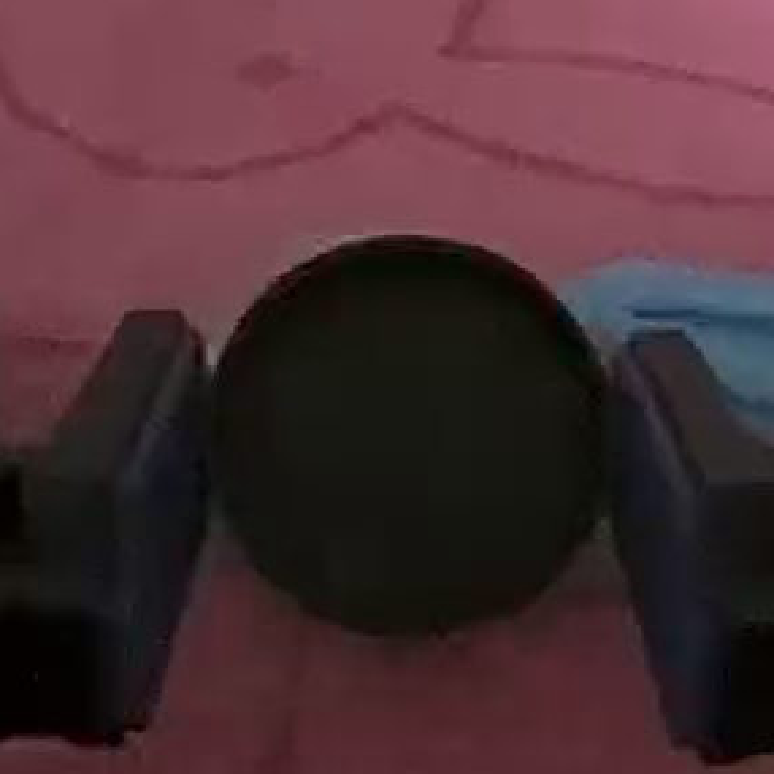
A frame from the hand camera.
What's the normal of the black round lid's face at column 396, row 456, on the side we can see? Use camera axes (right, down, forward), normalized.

[-0.03, 0.42, -0.91]

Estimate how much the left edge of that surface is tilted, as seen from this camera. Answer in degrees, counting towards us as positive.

-2

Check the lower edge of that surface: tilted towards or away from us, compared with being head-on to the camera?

away

